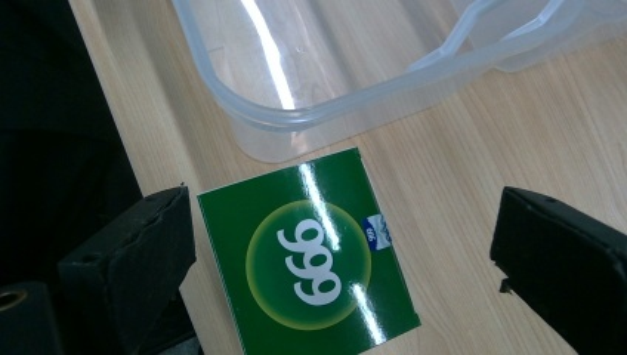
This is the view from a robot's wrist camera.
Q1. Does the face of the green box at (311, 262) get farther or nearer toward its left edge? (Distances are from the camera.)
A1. Nearer

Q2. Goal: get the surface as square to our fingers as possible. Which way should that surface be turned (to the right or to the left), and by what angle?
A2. Turn it left by 9 deg

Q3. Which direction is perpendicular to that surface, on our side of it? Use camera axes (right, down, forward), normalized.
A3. [0.15, -0.14, -0.98]

